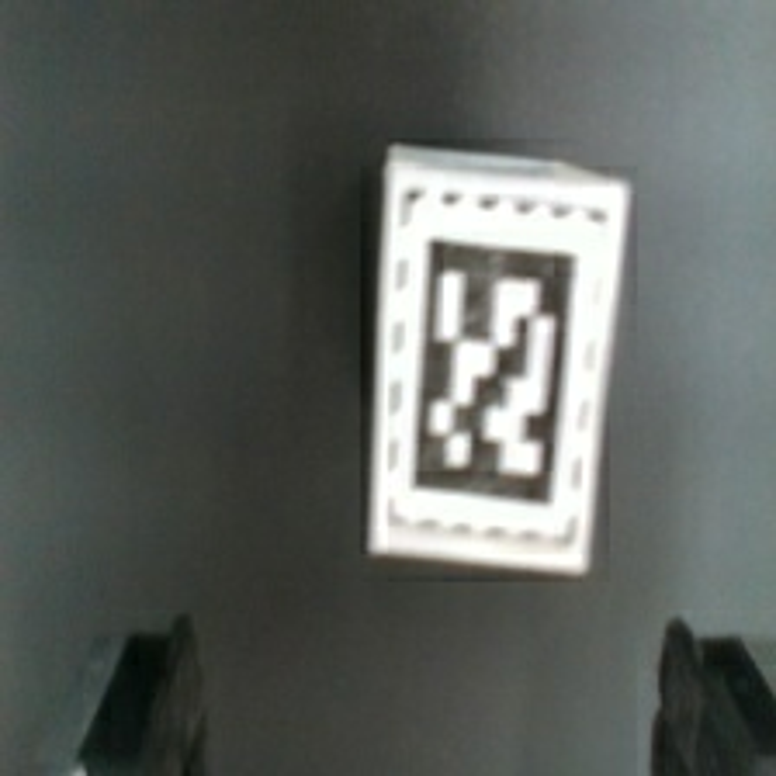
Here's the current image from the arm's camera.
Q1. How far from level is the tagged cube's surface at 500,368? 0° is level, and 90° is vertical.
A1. 3°

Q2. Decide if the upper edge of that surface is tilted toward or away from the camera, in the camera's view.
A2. toward

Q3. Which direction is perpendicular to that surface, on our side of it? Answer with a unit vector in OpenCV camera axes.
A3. (-0.01, 0.32, -0.95)

